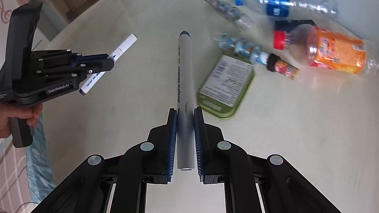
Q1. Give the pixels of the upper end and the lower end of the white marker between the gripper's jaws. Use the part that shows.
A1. (x=185, y=31) and (x=185, y=170)

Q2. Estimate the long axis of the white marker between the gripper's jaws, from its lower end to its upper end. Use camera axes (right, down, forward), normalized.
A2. (-0.01, -0.94, 0.35)

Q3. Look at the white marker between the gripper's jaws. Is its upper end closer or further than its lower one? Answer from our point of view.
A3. Further.

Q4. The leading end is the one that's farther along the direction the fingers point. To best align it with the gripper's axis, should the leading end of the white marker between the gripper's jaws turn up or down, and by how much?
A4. Turn it 43° down.

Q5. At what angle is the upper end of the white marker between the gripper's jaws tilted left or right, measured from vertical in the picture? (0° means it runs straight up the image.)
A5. 0°.

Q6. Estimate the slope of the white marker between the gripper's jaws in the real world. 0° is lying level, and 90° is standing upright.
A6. 4°.

